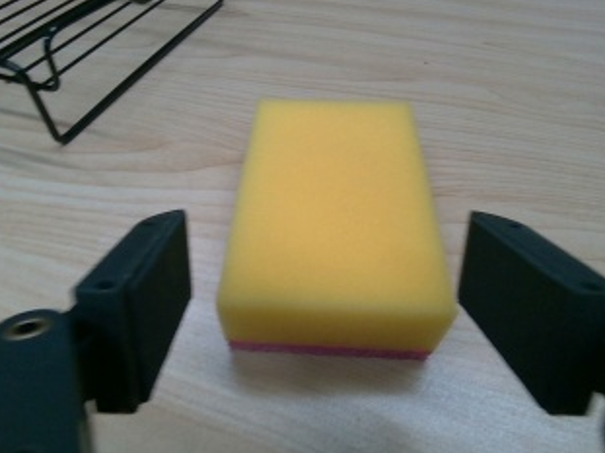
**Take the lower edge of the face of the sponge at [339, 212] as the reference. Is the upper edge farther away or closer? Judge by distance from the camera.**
farther away

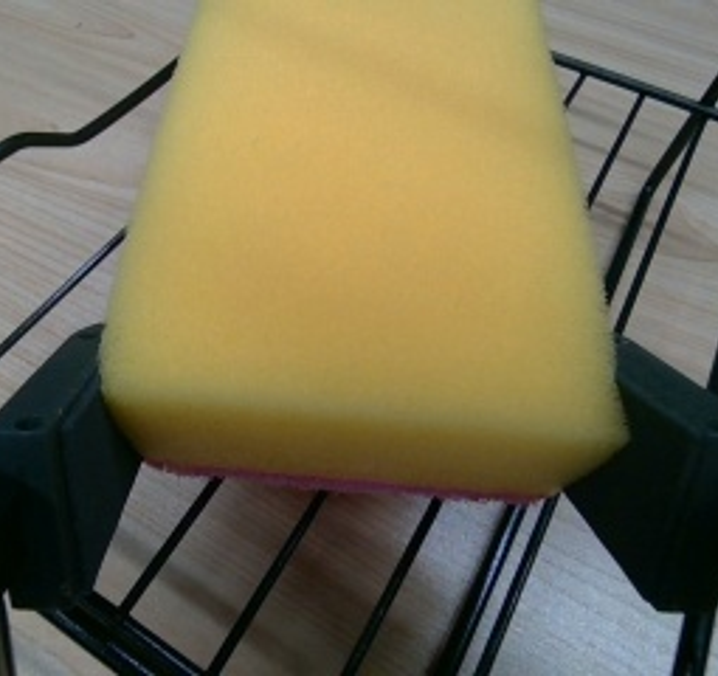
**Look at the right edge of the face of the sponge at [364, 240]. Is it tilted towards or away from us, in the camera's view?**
away from us

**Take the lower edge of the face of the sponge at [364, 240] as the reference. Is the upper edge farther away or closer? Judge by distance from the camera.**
farther away

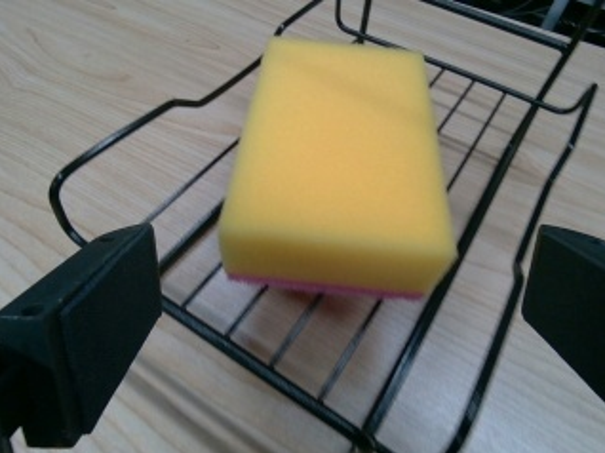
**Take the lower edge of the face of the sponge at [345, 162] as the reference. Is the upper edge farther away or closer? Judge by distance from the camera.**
farther away

